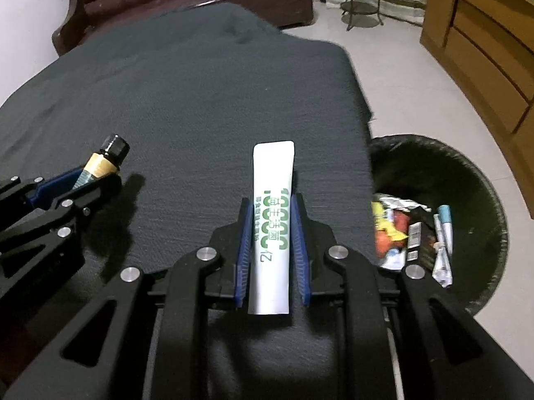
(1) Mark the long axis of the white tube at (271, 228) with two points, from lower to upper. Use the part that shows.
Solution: (268, 316) and (274, 140)
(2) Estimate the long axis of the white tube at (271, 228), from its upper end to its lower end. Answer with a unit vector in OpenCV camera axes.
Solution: [-0.04, 0.93, -0.38]
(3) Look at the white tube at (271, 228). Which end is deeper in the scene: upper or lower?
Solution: upper
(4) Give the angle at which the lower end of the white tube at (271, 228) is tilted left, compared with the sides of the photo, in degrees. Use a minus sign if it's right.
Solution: 2
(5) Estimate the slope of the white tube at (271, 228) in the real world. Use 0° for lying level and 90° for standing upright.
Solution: 7°
